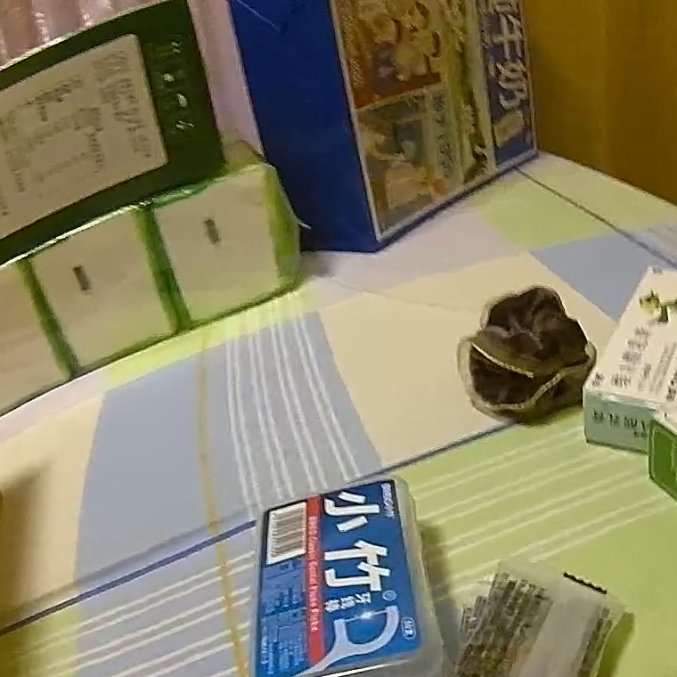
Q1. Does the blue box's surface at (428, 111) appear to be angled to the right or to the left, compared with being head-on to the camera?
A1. Right

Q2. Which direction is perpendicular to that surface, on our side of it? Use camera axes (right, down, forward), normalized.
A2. [0.75, 0.11, -0.65]

